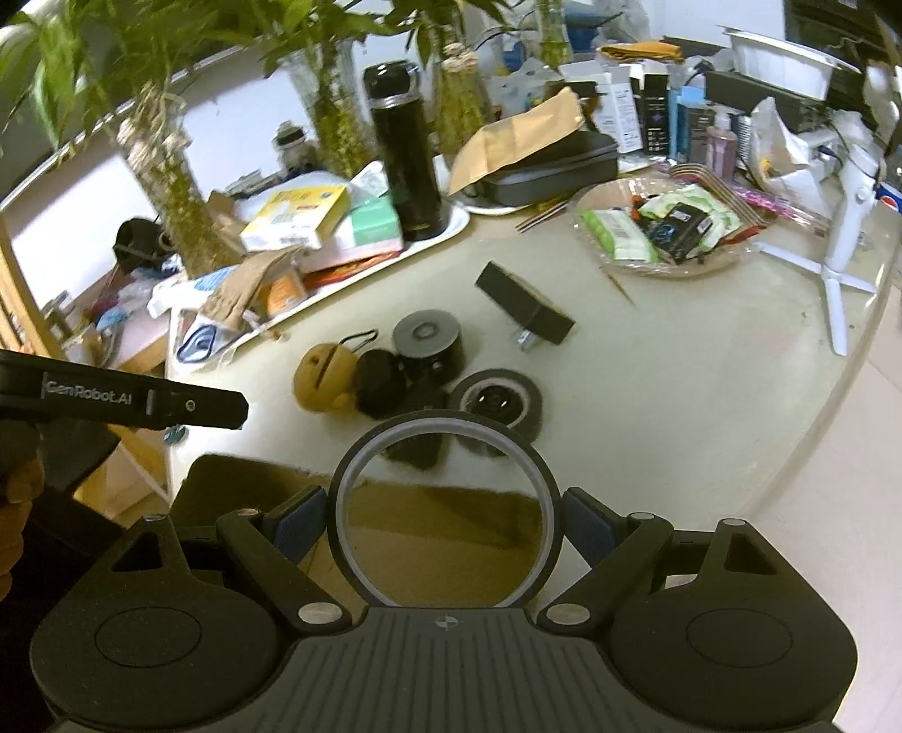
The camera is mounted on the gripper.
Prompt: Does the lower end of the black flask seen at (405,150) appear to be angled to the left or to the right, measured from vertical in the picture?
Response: Right.

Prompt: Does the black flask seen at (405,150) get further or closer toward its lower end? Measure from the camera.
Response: Further.

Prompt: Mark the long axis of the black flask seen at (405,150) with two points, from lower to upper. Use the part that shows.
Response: (424,239) and (385,62)

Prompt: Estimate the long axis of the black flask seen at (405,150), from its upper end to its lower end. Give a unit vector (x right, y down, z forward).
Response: (0.14, 0.69, 0.70)

